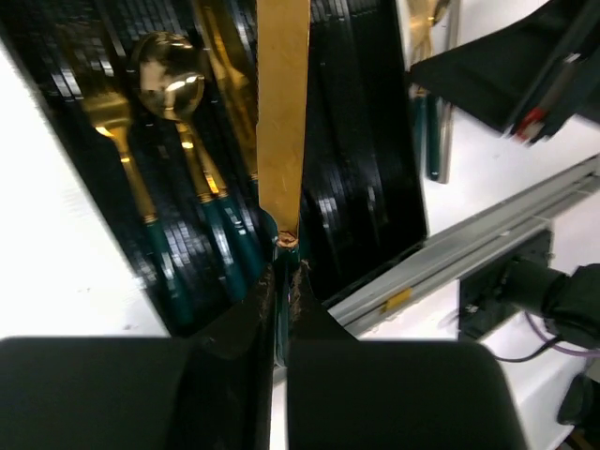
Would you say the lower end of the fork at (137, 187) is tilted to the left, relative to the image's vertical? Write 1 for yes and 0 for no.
0

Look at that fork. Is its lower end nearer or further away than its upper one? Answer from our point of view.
Further away

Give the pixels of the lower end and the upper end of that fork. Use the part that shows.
(190, 324) and (74, 23)

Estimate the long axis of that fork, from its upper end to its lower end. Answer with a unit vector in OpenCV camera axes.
x=0.22, y=0.91, z=0.34

